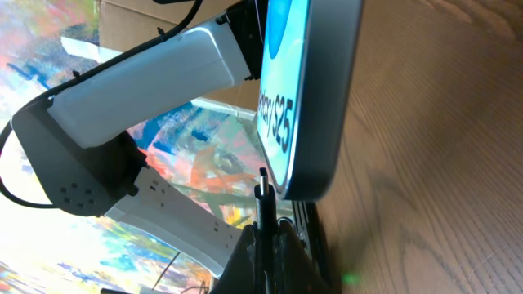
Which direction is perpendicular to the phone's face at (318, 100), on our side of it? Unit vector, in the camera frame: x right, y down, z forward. x=-0.03, y=0.24, z=-0.97
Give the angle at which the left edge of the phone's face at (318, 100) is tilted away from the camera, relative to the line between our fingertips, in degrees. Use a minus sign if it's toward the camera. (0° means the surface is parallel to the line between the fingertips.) 2
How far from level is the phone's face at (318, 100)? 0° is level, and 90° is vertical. 80 deg
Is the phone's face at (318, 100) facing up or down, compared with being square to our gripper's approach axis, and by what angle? 11 deg up
